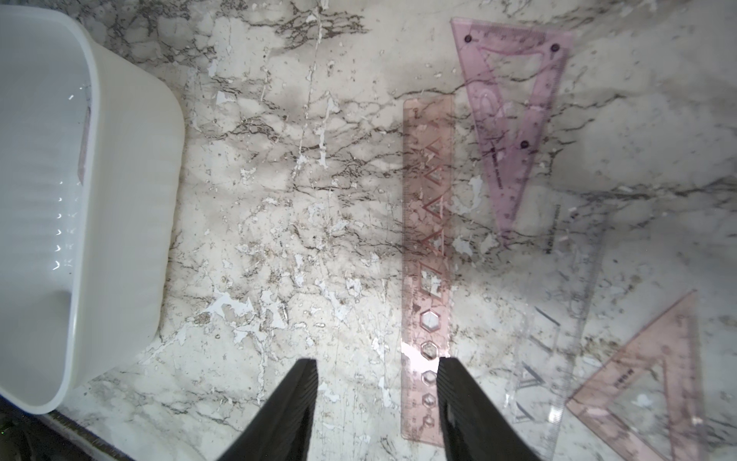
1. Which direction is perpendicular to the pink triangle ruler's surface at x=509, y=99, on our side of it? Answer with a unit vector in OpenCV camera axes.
(-0.27, 0.05, -0.96)
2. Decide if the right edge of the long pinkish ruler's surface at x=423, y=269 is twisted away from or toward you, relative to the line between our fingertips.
Toward
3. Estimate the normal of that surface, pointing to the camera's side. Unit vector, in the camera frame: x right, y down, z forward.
(-0.25, 0.05, -0.97)
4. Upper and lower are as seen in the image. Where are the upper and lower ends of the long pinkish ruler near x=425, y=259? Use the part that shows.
x=431, y=97 and x=418, y=441
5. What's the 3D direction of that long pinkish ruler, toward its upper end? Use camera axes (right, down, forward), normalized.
(0.03, -1.00, -0.06)
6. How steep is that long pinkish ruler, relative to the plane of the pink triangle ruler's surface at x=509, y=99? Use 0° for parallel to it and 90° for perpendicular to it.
0°
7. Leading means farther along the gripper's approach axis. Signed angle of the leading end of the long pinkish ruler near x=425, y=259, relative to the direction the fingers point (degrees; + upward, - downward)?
67
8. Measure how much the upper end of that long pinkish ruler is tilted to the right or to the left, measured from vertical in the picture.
2° right
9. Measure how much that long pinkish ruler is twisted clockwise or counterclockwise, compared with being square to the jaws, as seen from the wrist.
1° CW
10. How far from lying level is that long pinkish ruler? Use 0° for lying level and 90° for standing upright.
0°
